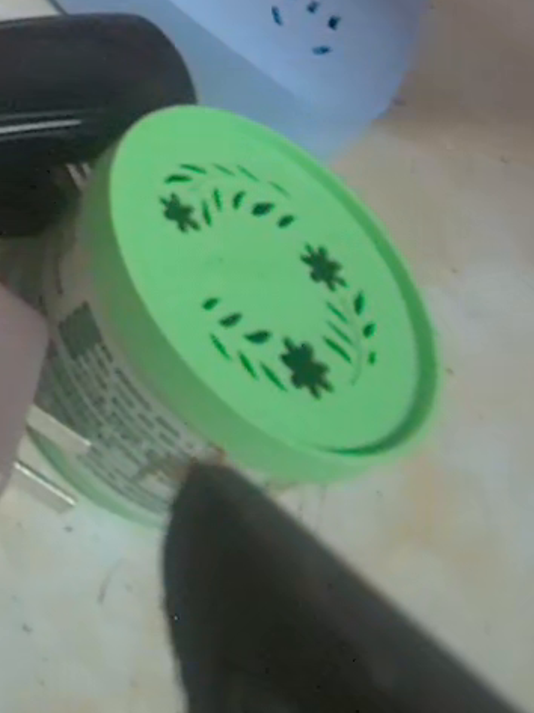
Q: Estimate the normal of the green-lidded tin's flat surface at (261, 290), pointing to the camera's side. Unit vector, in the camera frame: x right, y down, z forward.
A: x=0.63, y=-0.40, z=-0.66
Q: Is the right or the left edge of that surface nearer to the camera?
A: Left.
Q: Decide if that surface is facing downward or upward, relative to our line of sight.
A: Up.
